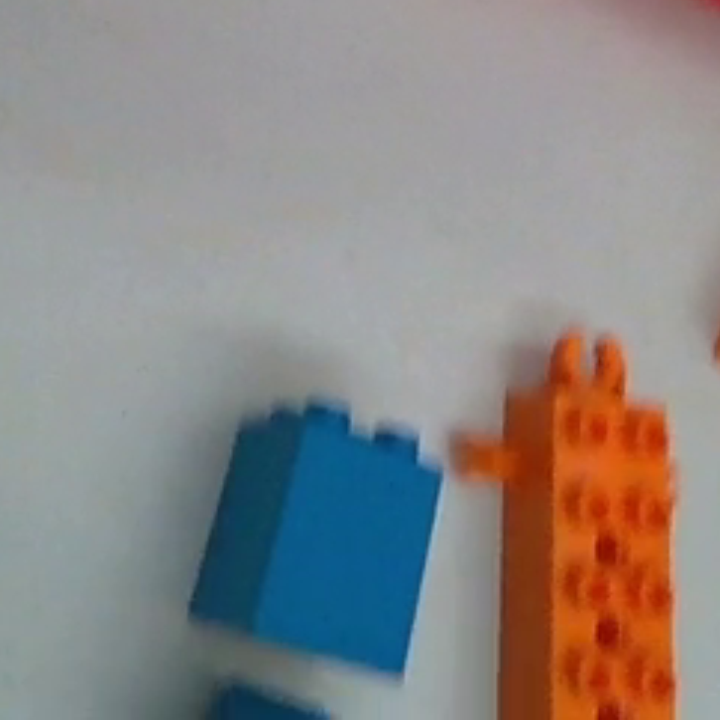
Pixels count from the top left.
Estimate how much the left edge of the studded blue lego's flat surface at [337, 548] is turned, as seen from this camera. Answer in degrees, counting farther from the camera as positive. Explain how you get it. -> Normal (right, down, forward): x=0.46, y=-0.10, z=-0.88
Result: -27
